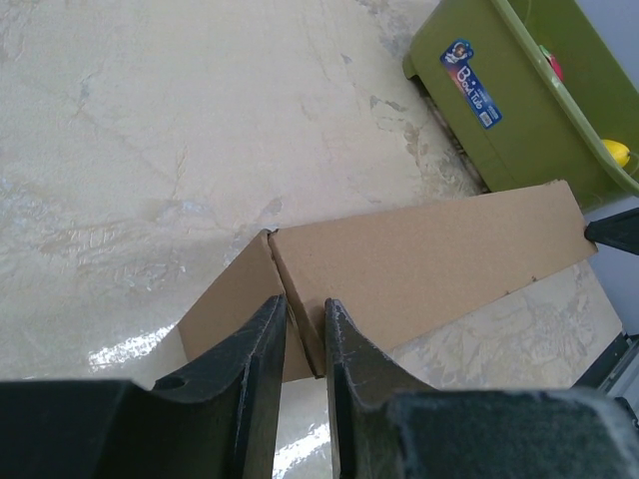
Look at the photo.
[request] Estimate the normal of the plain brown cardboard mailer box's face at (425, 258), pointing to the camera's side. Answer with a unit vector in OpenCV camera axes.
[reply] (0.46, -0.39, -0.80)
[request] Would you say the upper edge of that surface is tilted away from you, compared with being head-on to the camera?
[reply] yes
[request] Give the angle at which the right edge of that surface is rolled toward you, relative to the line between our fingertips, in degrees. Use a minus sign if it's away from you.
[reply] -27
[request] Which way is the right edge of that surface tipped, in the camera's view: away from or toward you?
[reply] away from me
